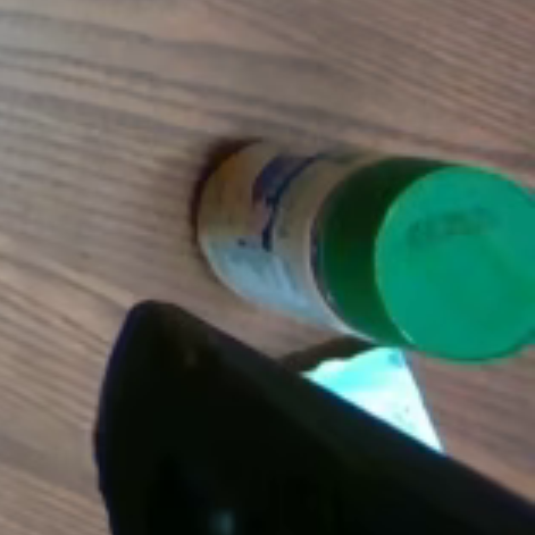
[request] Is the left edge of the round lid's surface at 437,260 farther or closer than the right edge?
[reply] closer
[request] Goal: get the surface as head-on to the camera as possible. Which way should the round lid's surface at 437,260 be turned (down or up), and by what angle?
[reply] turn it up by 9°
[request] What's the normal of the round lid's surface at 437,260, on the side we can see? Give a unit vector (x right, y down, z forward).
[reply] (0.64, 0.13, -0.76)
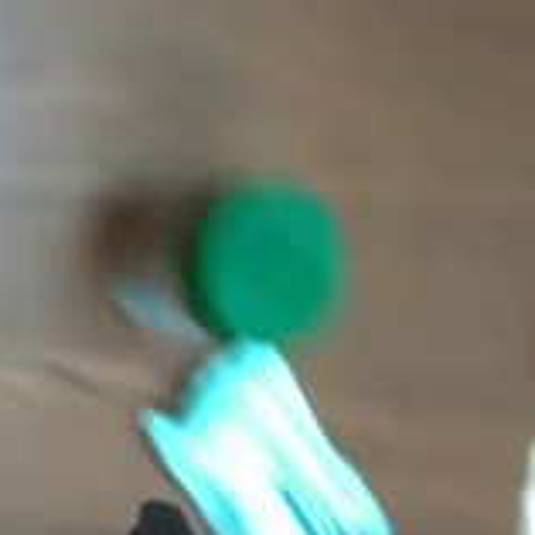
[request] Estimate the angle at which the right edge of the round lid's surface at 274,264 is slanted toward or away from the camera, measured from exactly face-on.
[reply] away from the camera by 38°
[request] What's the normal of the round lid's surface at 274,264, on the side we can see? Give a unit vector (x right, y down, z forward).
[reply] (0.61, 0.01, -0.79)
